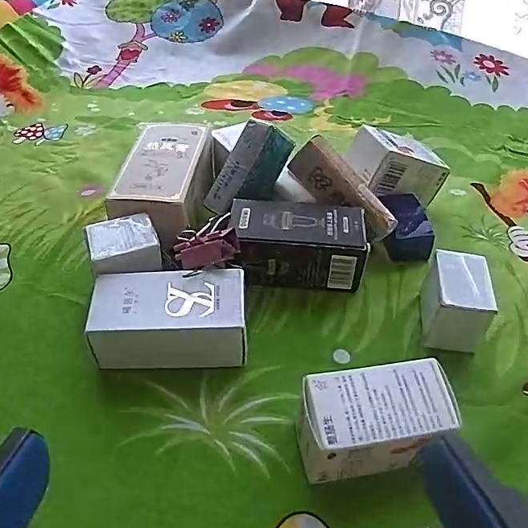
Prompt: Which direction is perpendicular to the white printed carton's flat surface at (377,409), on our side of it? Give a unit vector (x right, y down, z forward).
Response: (0.04, -0.72, -0.70)

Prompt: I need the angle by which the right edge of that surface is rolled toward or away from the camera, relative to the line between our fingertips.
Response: 0 degrees

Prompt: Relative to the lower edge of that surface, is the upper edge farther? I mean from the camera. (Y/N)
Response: Y

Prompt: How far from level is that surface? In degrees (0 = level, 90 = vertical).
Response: 1 degree

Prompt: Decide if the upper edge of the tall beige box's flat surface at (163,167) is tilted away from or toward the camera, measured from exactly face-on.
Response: away from the camera

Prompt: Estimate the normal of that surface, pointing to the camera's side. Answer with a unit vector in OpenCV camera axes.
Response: (0.04, -0.69, -0.72)

